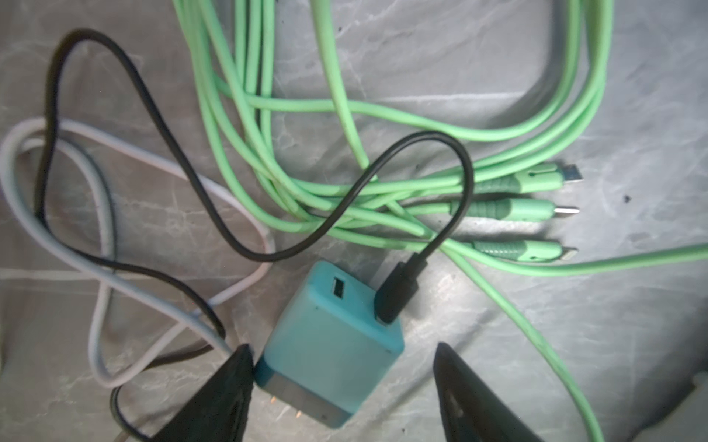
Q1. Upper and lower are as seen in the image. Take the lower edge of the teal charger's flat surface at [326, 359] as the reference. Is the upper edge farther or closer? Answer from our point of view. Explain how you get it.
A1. Normal (right, down, forward): (-0.01, 0.27, -0.96)
Result: Closer

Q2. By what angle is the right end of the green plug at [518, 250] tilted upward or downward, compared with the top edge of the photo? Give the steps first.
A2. Ends: right [577, 253]; left [471, 248]
Result: 3° down

